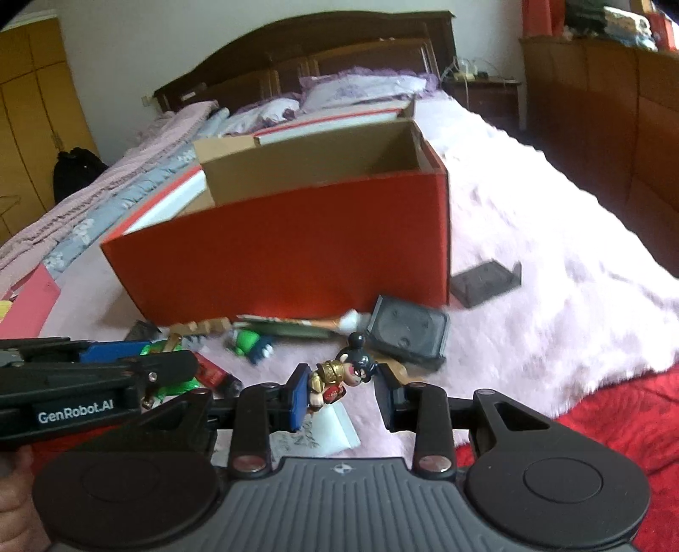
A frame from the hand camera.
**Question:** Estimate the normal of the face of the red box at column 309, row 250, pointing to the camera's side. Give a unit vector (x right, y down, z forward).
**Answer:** x=-0.12, y=0.58, z=-0.80

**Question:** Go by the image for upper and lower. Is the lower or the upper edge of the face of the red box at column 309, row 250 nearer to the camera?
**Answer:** Upper

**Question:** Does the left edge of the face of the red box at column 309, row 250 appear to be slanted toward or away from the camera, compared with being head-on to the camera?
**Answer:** Away

